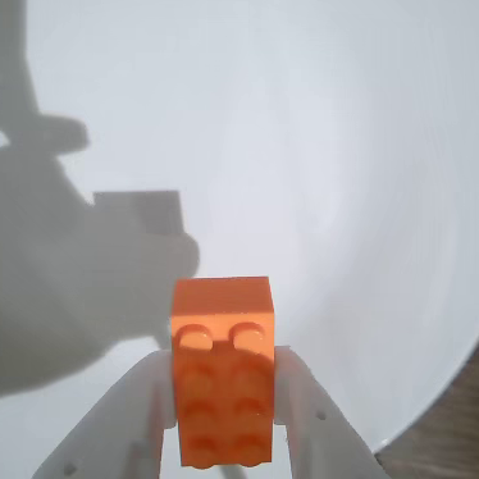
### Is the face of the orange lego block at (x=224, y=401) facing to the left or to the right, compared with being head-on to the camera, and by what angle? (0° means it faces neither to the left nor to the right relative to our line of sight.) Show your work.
Normal (right, down, forward): (0.08, 0.32, -0.95)
Result: 3° to the right

